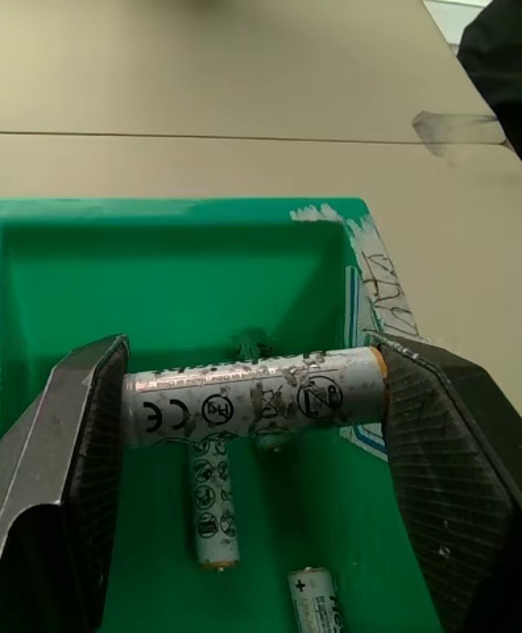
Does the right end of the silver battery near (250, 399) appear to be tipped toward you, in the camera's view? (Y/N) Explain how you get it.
Ends: right (387, 380); left (122, 416)
Axis, left to right (right, down, forward): x=0.97, y=-0.13, z=0.20
Result: N
